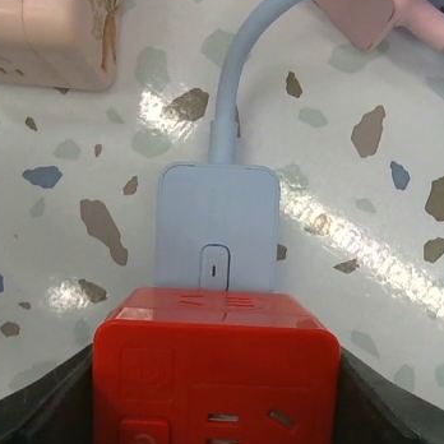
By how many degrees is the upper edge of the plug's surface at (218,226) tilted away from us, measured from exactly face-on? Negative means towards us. 2
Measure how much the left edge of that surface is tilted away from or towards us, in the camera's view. away from us by 3°
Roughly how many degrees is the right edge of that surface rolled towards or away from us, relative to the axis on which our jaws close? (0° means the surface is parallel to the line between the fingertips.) towards us by 3°
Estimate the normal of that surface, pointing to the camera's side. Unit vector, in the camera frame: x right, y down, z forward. (-0.04, -0.04, -1.00)
